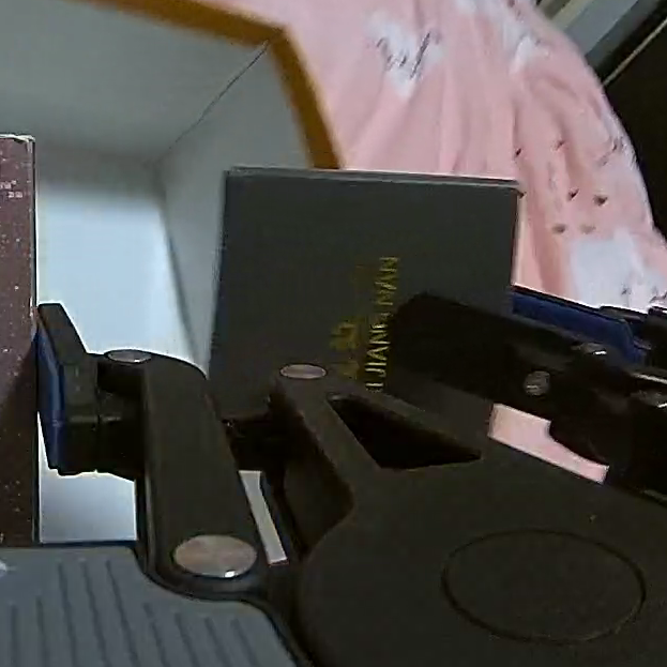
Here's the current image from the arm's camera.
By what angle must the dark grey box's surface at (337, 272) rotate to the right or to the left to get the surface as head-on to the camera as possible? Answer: turn it left by 6°
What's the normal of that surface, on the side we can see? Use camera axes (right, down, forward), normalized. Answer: (0.09, 0.20, -0.98)
